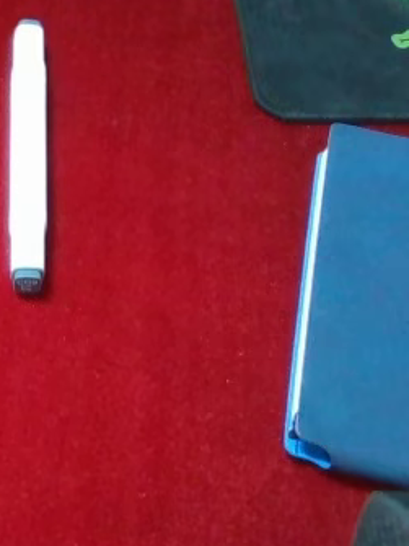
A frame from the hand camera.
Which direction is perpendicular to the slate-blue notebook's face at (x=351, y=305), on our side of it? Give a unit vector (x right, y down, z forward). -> [0.21, -0.50, -0.84]
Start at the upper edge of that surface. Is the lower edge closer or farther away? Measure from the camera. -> Closer.
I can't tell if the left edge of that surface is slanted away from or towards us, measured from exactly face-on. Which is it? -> Towards.
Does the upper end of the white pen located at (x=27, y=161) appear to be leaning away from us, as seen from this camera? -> Yes.
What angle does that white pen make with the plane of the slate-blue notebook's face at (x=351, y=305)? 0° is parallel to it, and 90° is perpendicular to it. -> 1 degree.
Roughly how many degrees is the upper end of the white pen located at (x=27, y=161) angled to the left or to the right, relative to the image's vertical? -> 0 degrees.
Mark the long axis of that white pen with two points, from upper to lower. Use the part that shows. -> (x=28, y=20) and (x=27, y=294)
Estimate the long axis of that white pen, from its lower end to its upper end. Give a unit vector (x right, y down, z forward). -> [-0.08, -0.87, 0.48]
